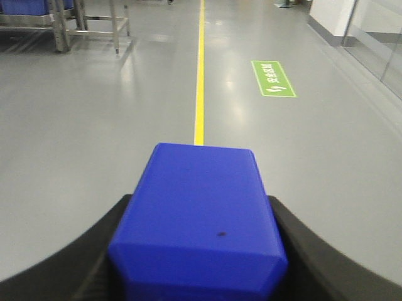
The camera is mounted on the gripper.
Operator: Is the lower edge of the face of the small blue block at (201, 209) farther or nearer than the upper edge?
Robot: nearer
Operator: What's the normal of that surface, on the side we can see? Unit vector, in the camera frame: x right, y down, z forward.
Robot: [0.04, -0.93, -0.36]
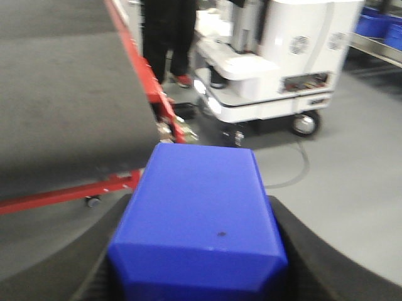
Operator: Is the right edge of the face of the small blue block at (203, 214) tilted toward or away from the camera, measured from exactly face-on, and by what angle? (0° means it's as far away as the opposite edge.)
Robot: away by 4°
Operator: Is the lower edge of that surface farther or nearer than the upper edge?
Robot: nearer
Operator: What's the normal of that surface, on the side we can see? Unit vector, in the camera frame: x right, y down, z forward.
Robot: [0.04, -0.88, -0.46]
